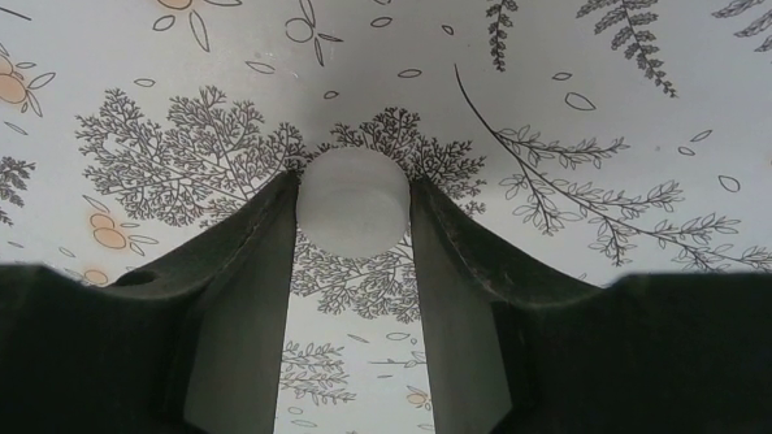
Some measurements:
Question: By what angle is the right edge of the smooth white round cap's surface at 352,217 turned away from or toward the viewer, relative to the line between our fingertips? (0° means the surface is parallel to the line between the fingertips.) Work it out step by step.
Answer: Normal (right, down, forward): [0.04, 0.66, -0.75]
Line between the fingertips: [1.00, 0.00, 0.05]
Result: 0 deg

